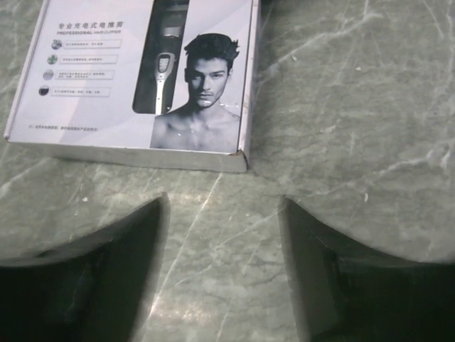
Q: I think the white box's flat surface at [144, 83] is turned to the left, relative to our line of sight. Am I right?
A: Yes
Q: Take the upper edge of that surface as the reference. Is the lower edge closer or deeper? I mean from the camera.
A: Closer
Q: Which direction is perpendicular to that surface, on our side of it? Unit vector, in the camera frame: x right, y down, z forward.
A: [-0.17, -0.22, -0.96]
